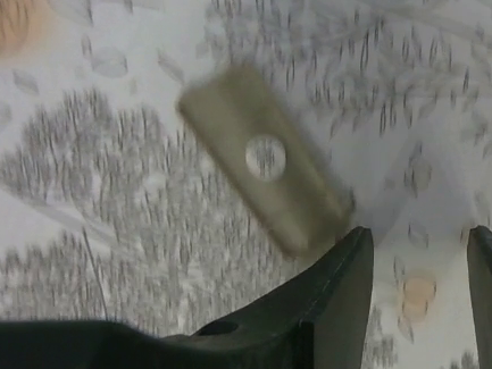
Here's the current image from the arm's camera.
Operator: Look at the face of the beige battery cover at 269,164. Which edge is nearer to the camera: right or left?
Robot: Right
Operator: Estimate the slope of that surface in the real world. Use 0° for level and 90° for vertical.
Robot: 0°
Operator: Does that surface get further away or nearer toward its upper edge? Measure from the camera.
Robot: Nearer
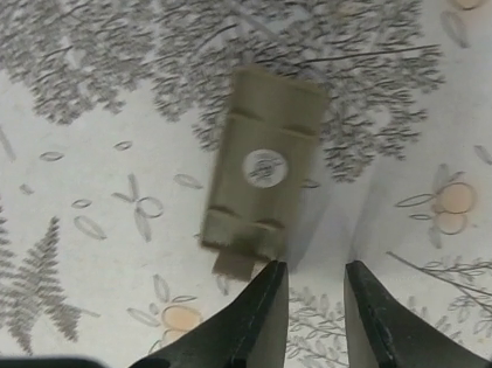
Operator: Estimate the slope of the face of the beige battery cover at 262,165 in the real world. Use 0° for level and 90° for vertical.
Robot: 0°
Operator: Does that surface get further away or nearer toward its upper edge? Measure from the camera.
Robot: Nearer
